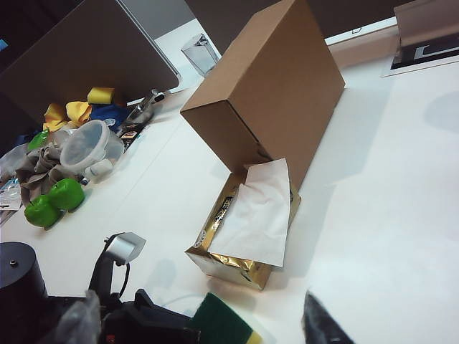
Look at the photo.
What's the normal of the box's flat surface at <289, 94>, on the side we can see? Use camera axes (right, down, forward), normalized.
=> (0.70, -0.03, -0.72)
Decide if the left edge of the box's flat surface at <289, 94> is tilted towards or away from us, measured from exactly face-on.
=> towards us
